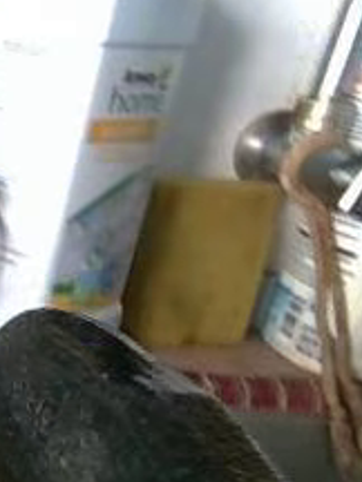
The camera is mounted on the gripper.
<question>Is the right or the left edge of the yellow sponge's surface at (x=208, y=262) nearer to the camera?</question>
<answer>The left edge</answer>
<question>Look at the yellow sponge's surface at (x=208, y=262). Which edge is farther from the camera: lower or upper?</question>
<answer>The lower edge</answer>
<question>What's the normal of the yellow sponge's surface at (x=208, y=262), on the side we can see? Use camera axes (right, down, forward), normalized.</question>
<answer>[0.47, 0.28, -0.84]</answer>
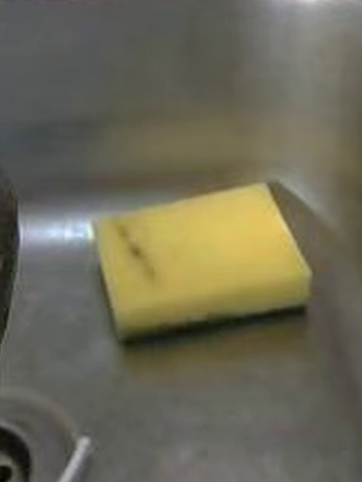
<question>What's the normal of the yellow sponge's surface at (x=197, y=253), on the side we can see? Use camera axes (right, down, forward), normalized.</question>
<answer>[-0.03, -0.59, -0.80]</answer>
